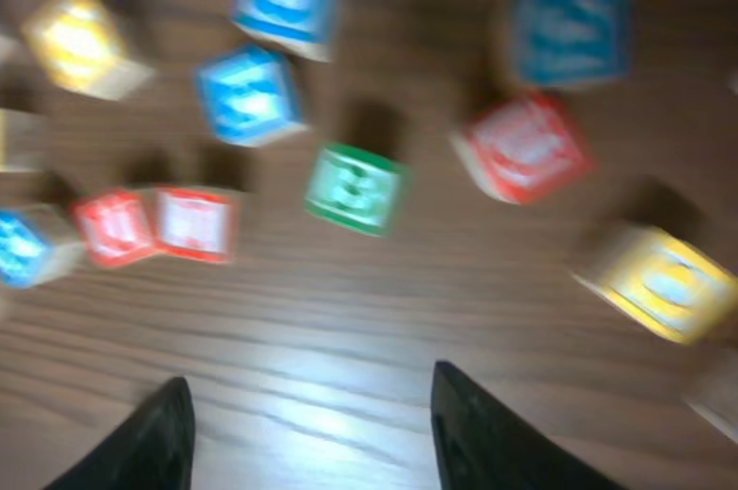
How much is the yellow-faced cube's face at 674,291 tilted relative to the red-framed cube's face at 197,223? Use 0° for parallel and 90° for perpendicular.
0 deg
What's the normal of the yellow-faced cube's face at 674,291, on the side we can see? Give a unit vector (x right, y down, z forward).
(-0.05, 0.18, -0.98)
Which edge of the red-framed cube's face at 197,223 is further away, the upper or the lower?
The lower edge
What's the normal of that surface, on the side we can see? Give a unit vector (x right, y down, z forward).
(-0.06, 0.18, -0.98)
